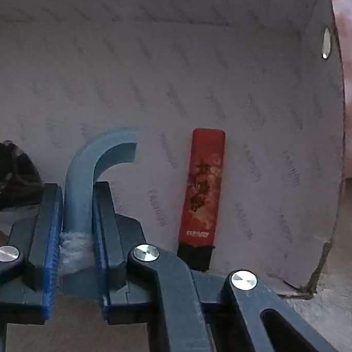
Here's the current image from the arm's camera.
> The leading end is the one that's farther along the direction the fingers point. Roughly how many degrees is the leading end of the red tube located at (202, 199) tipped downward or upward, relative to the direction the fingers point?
59 deg up
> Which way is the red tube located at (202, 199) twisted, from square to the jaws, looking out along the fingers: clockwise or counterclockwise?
CW
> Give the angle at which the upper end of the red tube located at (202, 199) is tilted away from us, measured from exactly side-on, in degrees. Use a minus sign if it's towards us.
4
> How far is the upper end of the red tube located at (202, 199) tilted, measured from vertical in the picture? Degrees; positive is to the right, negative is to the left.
9
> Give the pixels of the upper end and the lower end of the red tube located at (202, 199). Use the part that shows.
(211, 129) and (189, 269)
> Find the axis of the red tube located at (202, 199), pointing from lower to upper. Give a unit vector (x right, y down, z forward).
[0.15, -0.98, 0.13]
